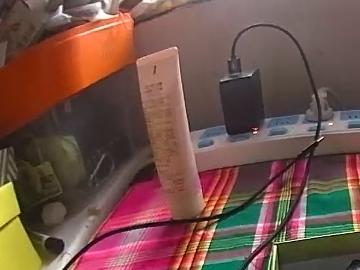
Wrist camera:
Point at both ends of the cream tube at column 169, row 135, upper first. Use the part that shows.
column 156, row 51 and column 189, row 219
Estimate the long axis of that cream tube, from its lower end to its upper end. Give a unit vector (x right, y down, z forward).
x=-0.25, y=-0.95, z=-0.18
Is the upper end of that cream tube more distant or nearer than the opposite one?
nearer
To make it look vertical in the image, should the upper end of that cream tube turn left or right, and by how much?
turn it right by 11 deg
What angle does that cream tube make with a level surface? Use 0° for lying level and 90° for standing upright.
85 deg
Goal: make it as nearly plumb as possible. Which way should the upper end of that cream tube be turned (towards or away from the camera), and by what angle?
turn it towards the camera by 5 deg
